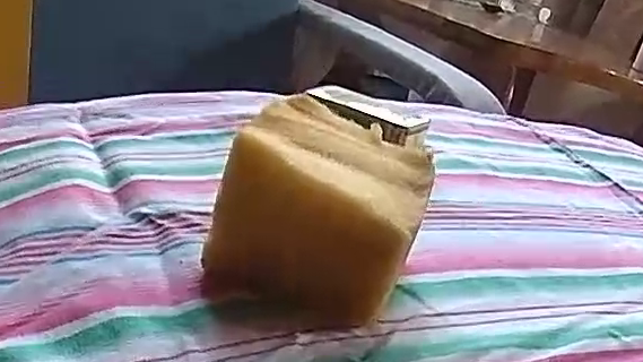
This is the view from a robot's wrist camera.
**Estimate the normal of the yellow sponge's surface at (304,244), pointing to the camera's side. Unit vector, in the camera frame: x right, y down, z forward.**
x=-0.36, y=0.19, z=-0.91

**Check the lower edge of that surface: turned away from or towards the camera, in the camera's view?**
Away from the camera

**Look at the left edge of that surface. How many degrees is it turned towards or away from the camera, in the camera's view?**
Away from the camera by 23 degrees

